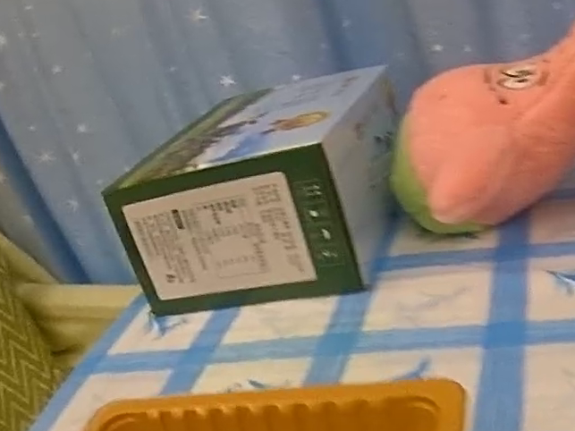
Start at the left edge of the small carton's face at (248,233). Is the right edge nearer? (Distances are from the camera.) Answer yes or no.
yes
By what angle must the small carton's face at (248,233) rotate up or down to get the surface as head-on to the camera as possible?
turn it up by 27°
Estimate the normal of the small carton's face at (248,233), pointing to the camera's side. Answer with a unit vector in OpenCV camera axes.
x=-0.31, y=0.40, z=-0.86
